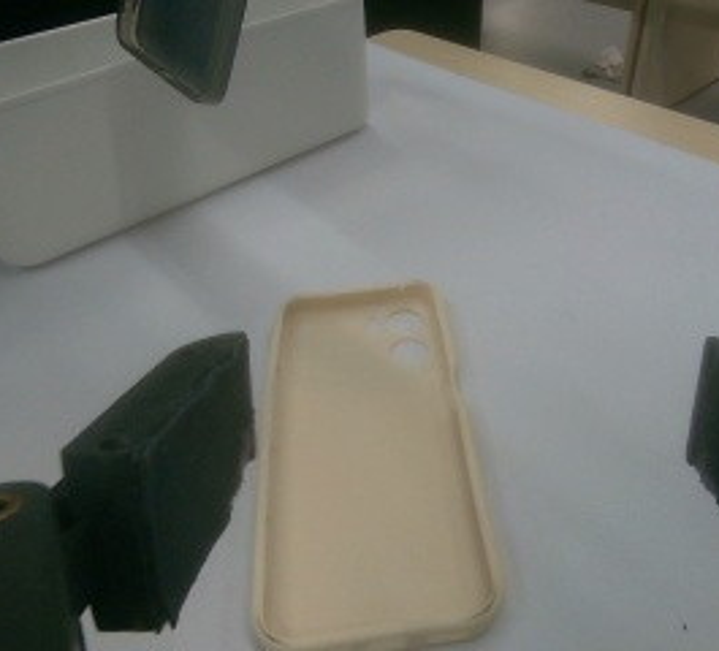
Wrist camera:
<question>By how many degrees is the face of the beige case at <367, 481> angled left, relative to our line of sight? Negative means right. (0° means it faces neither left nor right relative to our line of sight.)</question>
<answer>8</answer>
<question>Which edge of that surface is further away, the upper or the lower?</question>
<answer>The upper edge.</answer>
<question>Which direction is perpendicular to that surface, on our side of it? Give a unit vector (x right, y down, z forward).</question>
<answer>x=-0.12, y=-0.72, z=-0.68</answer>
